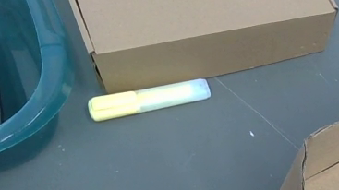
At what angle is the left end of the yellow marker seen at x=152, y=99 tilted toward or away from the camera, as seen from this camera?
Toward by 6 degrees
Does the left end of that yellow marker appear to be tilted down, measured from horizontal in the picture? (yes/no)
Yes
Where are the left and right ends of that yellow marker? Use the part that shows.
x=88, y=111 and x=209, y=88
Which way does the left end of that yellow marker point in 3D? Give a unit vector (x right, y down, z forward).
[-0.96, 0.22, -0.14]
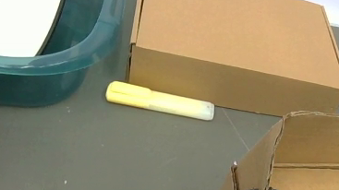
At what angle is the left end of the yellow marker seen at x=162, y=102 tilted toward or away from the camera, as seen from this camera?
Toward by 4 degrees
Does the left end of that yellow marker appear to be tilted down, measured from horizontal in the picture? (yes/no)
No
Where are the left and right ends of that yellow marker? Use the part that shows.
x=106, y=90 and x=214, y=112
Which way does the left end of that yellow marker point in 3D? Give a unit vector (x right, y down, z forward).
[-0.98, -0.20, -0.08]
